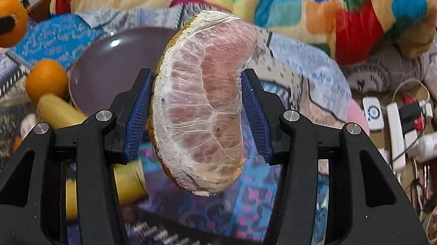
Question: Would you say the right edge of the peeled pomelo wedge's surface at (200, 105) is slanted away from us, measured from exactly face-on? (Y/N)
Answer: Y

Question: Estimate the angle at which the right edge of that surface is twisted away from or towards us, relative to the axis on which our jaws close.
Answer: Away from us by 16°.

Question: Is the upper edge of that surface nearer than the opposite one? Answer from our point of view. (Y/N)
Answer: N

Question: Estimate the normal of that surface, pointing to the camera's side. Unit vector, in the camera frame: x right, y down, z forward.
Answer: (0.37, -0.17, -0.92)

